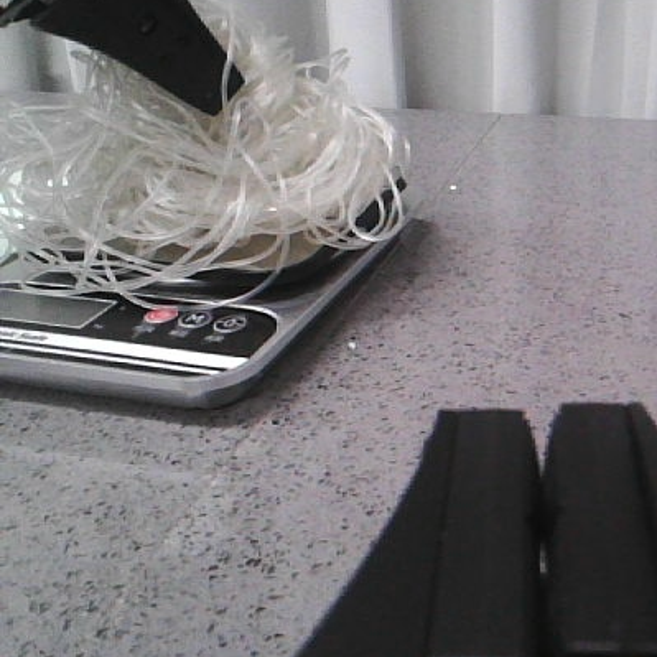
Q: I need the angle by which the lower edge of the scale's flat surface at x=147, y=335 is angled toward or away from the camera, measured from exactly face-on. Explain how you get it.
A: Normal (right, down, forward): [-0.14, -0.83, -0.54]
Result: Toward by 59°
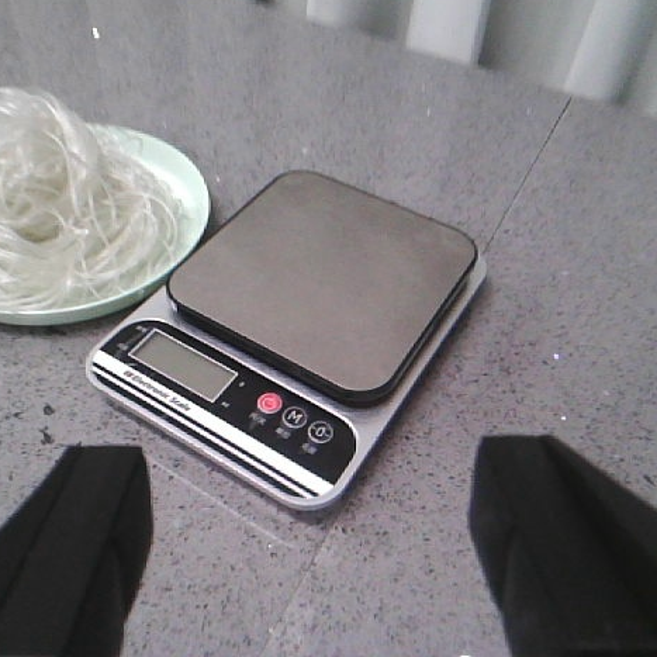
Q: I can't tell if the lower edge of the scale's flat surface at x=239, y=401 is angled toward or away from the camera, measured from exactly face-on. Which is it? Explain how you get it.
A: Normal (right, down, forward): [0.02, -0.59, -0.80]
Result: Toward
